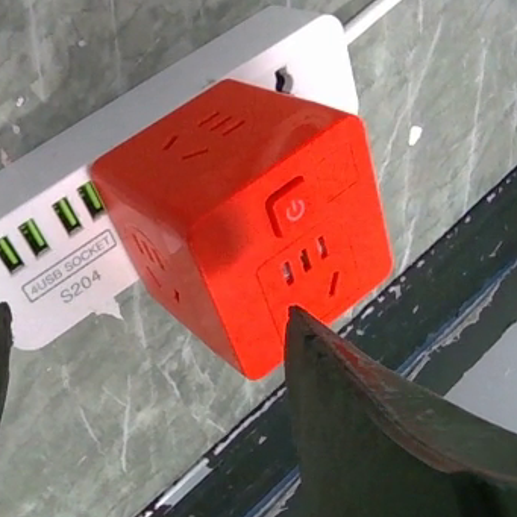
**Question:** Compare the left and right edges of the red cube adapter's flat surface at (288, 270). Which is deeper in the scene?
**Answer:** the right edge

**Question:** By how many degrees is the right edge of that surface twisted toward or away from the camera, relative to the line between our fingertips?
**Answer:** away from the camera by 30 degrees

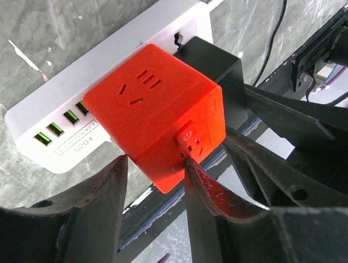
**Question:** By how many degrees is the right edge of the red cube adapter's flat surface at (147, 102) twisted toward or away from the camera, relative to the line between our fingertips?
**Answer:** toward the camera by 15 degrees

